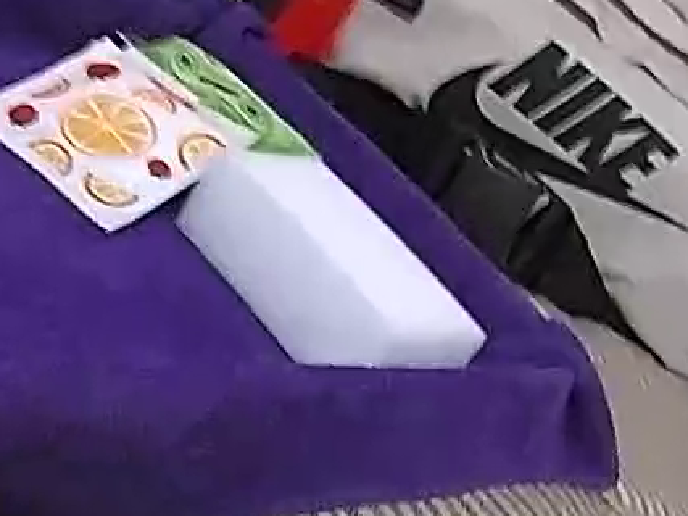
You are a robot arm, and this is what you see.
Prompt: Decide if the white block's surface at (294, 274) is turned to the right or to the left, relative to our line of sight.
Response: Left

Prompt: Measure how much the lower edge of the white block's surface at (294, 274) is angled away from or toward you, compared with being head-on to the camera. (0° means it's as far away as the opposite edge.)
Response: 8 degrees toward

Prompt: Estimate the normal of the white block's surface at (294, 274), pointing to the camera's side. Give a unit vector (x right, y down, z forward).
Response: x=-0.52, y=-0.13, z=-0.84

